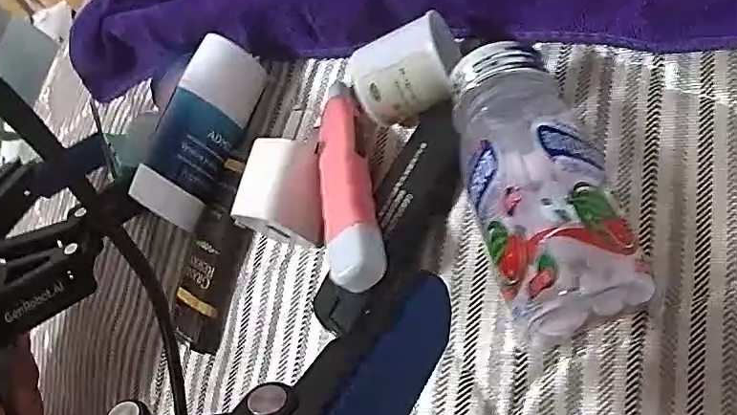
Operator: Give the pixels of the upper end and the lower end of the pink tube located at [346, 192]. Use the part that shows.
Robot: [337, 91] and [362, 292]
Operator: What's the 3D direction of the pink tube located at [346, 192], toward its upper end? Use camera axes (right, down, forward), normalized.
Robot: (-0.11, -0.75, 0.65)
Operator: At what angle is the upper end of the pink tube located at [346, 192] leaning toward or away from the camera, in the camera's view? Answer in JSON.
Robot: {"direction": "away", "degrees": 44}
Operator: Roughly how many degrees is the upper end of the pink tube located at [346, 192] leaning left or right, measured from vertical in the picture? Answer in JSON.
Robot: {"direction": "left", "degrees": 7}
